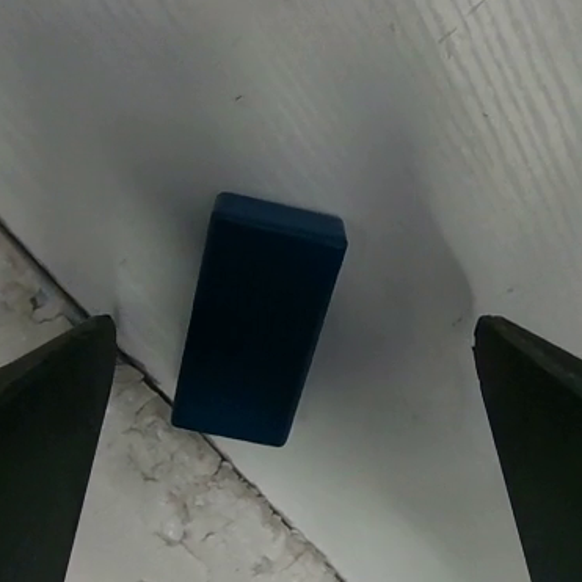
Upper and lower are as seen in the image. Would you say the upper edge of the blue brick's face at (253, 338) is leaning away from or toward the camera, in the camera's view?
Toward.
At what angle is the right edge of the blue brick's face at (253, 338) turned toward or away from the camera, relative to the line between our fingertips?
Away by 3°.
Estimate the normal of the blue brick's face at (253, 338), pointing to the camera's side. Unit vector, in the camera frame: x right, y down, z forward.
(0.02, 0.51, -0.86)
